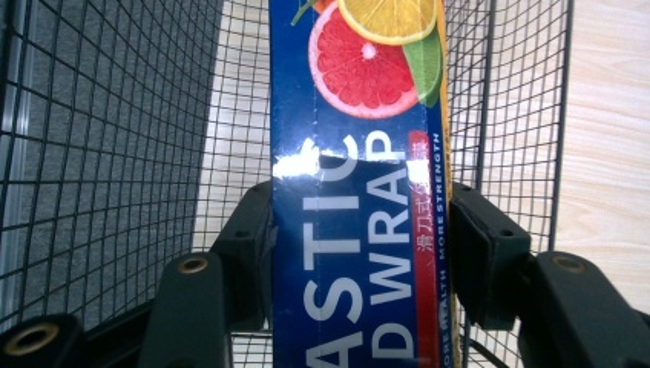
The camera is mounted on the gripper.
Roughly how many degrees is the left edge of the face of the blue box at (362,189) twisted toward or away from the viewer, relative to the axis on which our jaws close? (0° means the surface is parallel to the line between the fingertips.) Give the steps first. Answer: Normal (right, down, forward): x=-0.04, y=-0.07, z=-1.00
Line between the fingertips: x=1.00, y=0.01, z=0.00
Result: 2° away from the viewer
